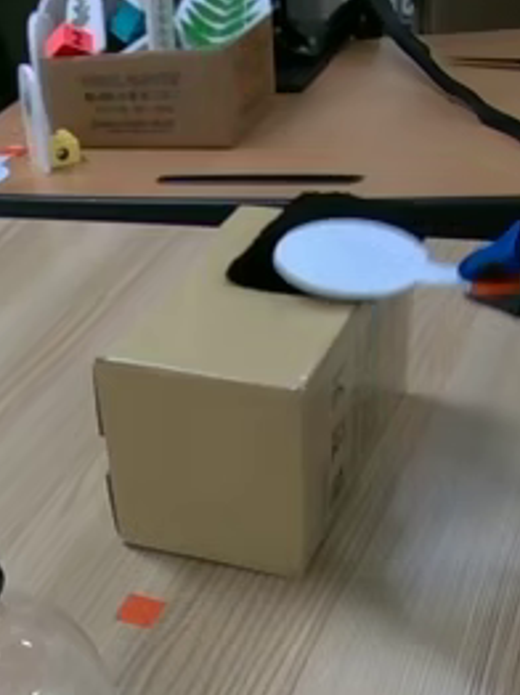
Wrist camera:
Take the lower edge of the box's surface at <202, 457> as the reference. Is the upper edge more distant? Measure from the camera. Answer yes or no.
No
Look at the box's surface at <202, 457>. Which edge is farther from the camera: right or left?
Left
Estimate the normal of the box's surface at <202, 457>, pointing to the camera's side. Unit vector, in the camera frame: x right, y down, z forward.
(-0.35, 0.44, -0.83)
